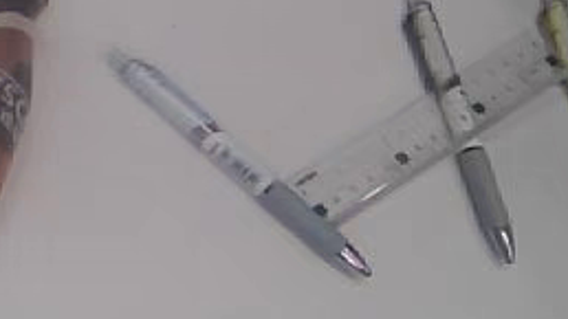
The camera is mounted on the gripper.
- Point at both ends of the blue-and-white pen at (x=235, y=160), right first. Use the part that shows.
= (x=366, y=278) and (x=114, y=50)
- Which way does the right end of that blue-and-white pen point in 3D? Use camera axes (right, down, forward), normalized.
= (0.73, 0.69, -0.01)
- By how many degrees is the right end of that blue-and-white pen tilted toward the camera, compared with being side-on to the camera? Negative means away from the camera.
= 2
